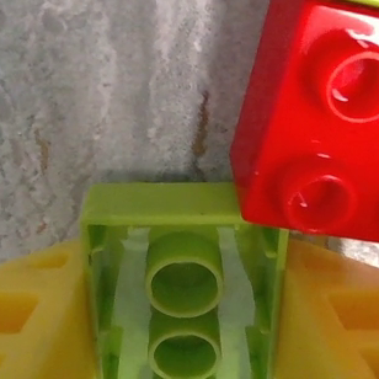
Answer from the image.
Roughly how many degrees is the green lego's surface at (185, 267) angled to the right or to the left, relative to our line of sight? 0 degrees
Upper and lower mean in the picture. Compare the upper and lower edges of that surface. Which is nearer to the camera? The upper edge
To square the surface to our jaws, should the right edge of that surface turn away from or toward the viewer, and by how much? 0 degrees
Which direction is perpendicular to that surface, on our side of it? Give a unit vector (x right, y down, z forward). (0.01, 0.57, -0.82)
